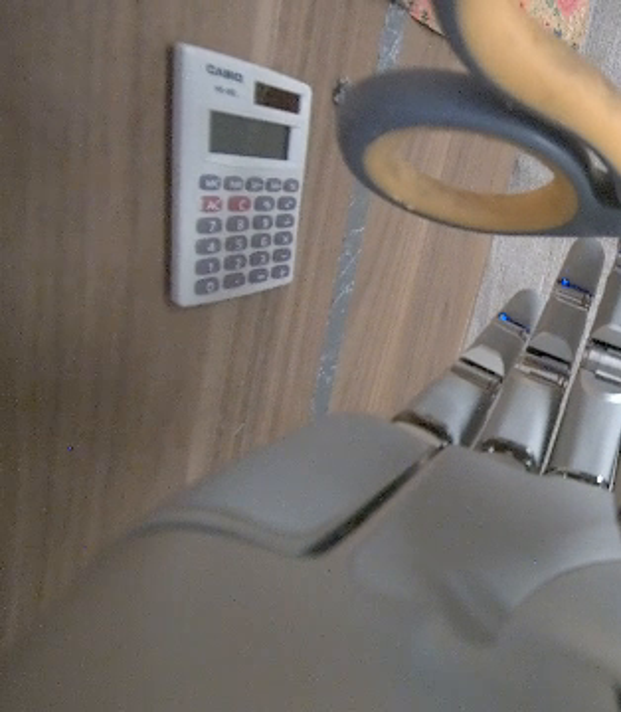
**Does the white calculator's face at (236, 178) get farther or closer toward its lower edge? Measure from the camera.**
farther

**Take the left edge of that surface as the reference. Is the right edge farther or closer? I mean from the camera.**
farther

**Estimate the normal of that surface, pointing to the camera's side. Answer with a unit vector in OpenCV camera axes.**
(0.78, 0.33, -0.52)

